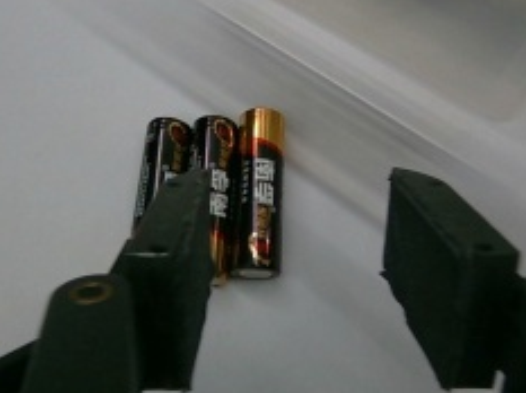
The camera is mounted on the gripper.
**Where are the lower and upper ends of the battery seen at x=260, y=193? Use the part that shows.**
x=257, y=278 and x=264, y=109

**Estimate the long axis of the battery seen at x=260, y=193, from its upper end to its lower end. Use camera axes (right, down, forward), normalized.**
x=-0.04, y=0.93, z=-0.37

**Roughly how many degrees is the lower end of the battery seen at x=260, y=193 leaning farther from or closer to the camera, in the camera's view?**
Closer to the camera by 23°

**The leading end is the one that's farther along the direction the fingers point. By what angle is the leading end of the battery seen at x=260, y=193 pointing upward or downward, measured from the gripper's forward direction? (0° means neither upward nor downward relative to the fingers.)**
Upward by 48°

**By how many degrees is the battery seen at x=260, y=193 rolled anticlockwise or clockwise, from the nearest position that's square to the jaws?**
Clockwise by 3°

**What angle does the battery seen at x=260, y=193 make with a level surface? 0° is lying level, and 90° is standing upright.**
0°

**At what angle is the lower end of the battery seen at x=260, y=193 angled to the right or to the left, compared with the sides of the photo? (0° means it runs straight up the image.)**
To the left by 2°

